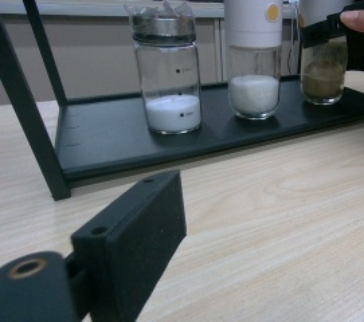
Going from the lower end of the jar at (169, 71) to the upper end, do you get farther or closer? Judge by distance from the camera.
Closer.

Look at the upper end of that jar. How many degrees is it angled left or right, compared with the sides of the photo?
8° left.

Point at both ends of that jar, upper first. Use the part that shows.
(159, 1) and (177, 132)

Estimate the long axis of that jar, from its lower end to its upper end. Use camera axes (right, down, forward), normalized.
(-0.11, -0.89, -0.43)

